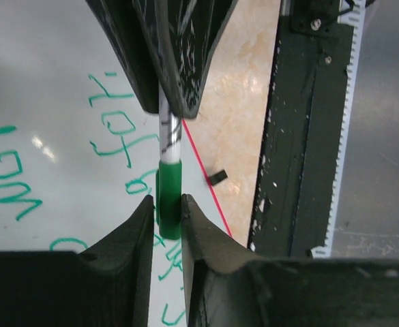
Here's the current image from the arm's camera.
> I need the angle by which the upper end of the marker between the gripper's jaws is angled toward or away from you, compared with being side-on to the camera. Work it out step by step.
Ends: upper 168,84; lower 170,239
Axis, lower to upper (right, down, forward): [0.02, -0.96, -0.28]
Result: 17 degrees toward
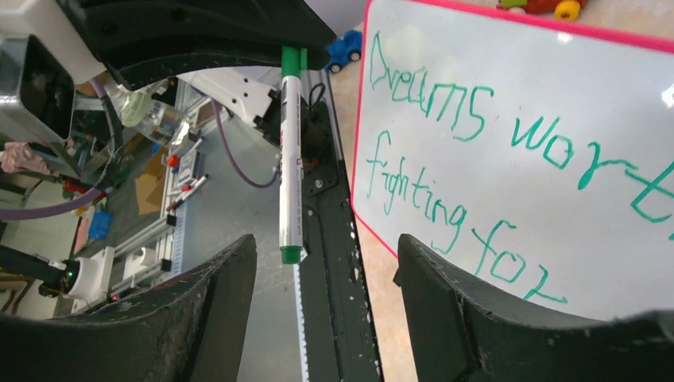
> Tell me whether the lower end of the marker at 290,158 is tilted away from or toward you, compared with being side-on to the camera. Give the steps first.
Ends: lower 290,263; upper 291,47
Axis, upper to lower (right, down, forward): [0.05, 0.94, -0.35]
Result: Toward
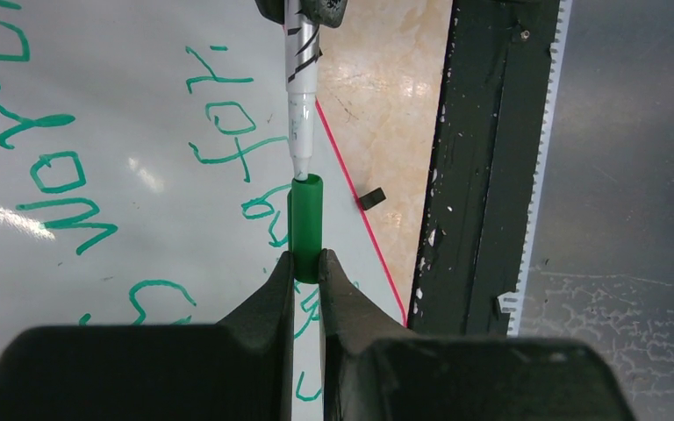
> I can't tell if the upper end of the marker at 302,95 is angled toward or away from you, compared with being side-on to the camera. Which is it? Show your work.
Ends: upper 302,0; lower 302,180
Axis, lower to upper (right, down, forward): [0.04, -0.88, -0.48]
Result: Toward
